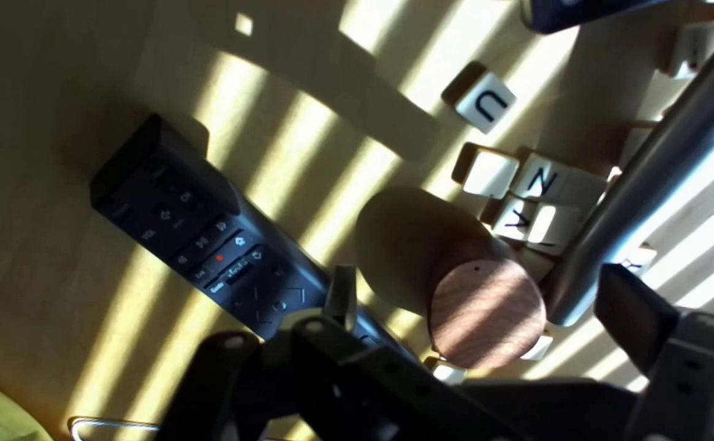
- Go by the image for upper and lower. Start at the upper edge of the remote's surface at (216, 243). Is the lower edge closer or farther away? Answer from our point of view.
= Farther away.
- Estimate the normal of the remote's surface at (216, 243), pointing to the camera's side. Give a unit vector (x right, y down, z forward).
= (-0.03, 0.49, -0.87)
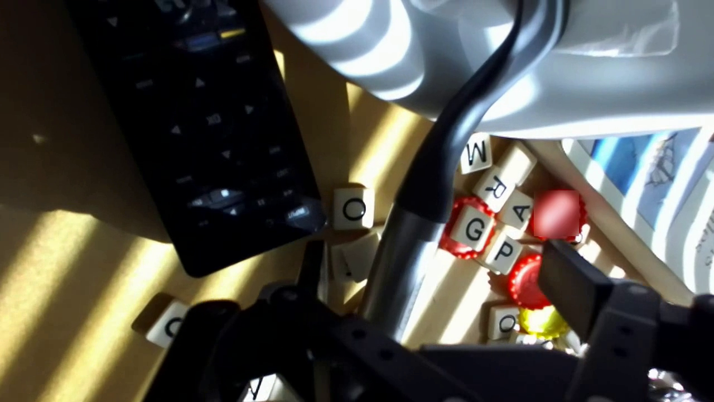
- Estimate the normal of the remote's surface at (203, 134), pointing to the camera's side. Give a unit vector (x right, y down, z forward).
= (0.36, 0.16, -0.92)
